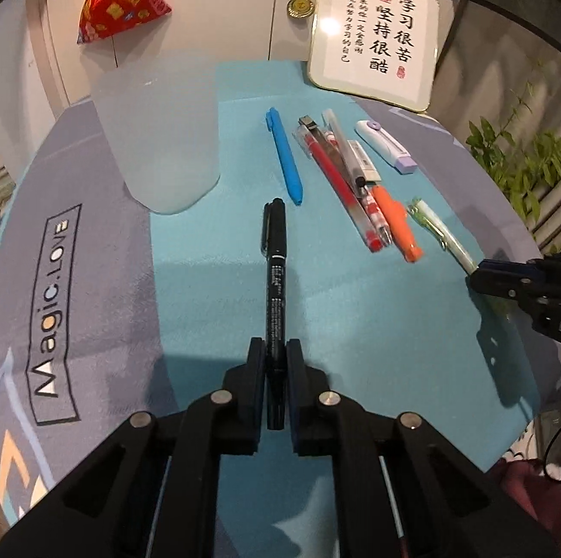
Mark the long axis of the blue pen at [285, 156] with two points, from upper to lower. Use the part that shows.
[270, 107] and [299, 205]

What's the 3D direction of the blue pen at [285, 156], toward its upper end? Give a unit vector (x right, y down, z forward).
x=-0.16, y=-0.89, z=0.43

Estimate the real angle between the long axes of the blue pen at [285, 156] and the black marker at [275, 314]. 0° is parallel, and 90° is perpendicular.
9 deg

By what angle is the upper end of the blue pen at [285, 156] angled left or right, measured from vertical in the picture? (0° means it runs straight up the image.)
17 deg left

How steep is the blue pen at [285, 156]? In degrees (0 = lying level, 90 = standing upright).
1 deg

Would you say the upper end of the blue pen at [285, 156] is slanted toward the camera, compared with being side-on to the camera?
no

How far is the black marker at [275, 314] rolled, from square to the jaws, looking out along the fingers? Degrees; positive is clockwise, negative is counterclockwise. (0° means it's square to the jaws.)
-1

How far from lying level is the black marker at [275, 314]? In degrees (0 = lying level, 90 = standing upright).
1 deg

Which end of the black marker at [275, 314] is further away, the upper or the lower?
the upper end

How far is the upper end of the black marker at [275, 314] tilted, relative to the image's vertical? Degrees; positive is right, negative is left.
-1

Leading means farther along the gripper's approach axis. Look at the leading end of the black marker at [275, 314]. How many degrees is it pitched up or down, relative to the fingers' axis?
47 deg up

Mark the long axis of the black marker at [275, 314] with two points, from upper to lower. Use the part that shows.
[274, 198] and [276, 429]

